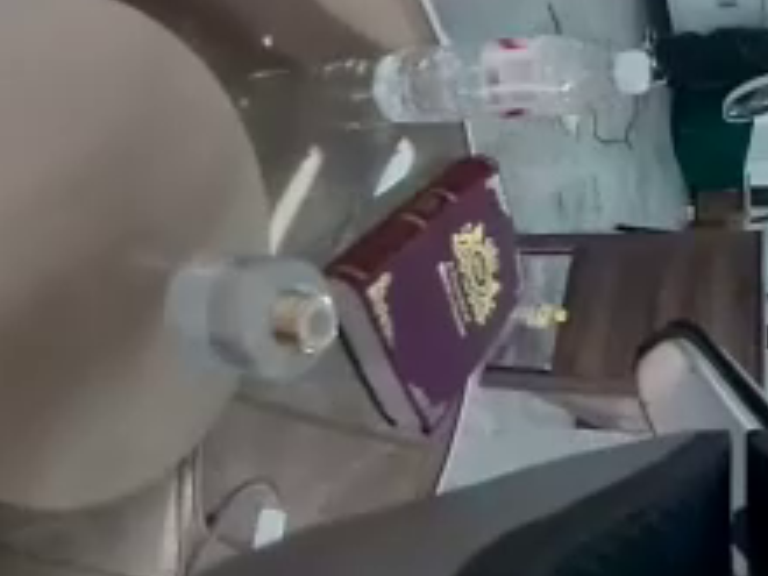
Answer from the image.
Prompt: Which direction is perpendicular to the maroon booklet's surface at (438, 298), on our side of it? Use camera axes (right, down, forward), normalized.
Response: [0.74, 0.05, -0.67]

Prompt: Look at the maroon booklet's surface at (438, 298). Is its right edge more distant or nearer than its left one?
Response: more distant

